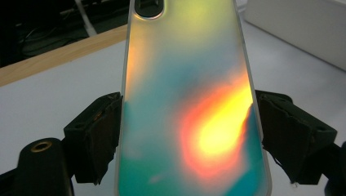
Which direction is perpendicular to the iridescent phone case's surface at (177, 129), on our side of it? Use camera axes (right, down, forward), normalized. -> x=0.06, y=-0.26, z=-0.96
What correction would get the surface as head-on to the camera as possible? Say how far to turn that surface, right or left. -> Turn it 5 degrees left
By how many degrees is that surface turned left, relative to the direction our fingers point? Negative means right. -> -4
